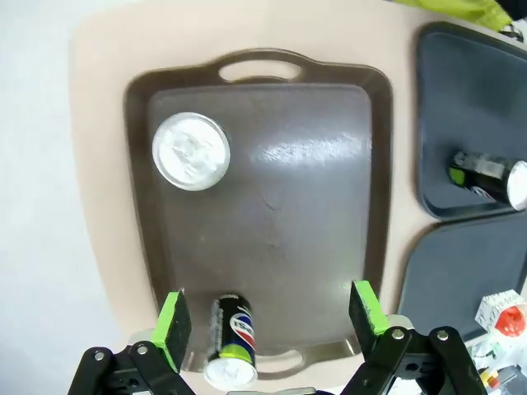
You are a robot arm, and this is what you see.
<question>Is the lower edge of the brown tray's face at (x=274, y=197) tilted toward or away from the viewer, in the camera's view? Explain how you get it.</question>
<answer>Normal (right, down, forward): [0.09, 0.26, -0.96]
Result: Away.</answer>
